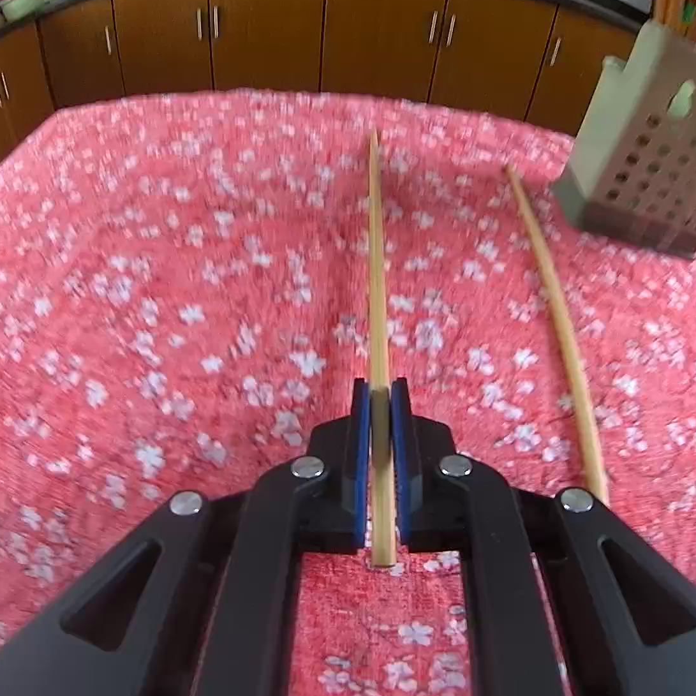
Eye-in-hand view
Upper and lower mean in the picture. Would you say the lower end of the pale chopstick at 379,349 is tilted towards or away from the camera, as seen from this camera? towards
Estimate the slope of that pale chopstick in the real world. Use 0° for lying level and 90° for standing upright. 5 deg
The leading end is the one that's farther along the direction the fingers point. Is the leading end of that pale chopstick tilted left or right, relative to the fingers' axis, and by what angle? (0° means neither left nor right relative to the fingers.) left by 1 deg
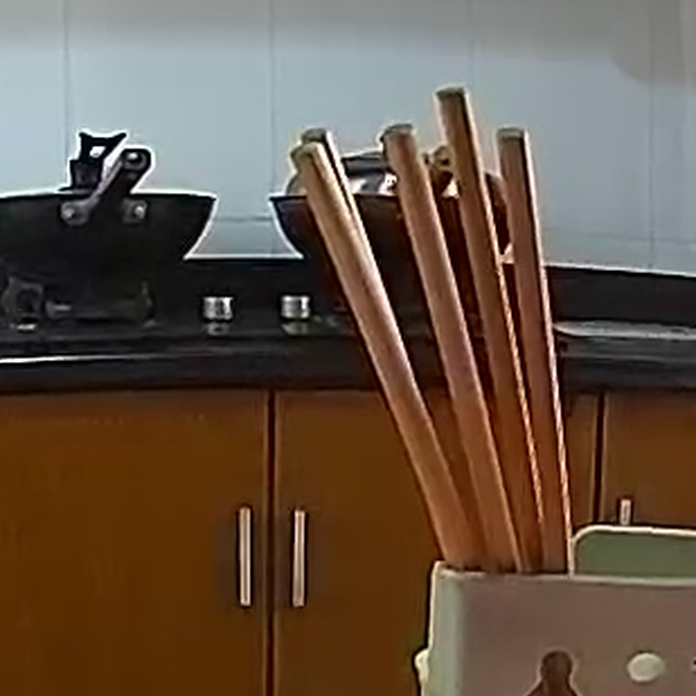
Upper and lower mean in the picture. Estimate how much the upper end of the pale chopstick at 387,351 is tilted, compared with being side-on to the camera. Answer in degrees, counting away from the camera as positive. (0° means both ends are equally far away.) -22
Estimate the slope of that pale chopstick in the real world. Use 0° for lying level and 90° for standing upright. 62 deg
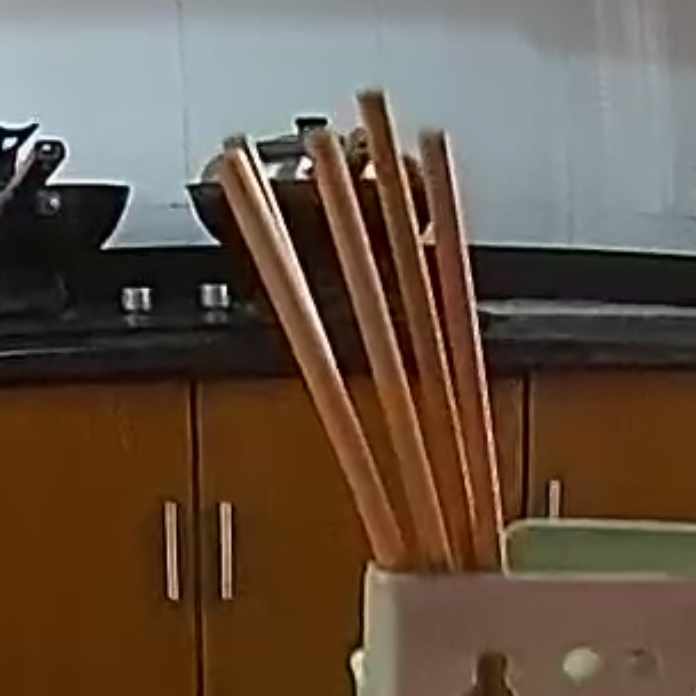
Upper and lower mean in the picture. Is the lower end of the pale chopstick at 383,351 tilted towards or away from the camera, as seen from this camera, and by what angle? away by 32 deg
